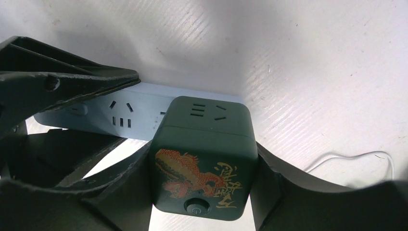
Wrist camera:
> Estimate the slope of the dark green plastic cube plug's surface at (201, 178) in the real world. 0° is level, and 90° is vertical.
1 degree.
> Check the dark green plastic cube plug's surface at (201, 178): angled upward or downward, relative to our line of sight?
Down.
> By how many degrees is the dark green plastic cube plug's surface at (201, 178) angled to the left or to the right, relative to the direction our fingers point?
3 degrees left.
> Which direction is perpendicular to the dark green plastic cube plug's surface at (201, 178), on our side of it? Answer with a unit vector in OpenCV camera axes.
[-0.04, 0.43, -0.90]
